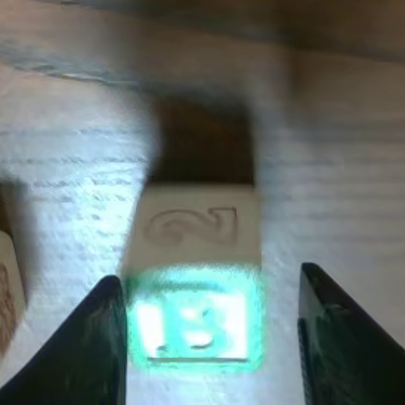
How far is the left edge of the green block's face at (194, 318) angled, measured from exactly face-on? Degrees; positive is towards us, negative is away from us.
-1

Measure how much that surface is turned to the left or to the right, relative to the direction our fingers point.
0 degrees

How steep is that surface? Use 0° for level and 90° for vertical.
4 degrees

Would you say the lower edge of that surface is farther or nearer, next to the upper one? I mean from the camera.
farther

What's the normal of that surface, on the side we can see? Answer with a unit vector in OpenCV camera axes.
(0.00, 0.42, -0.91)

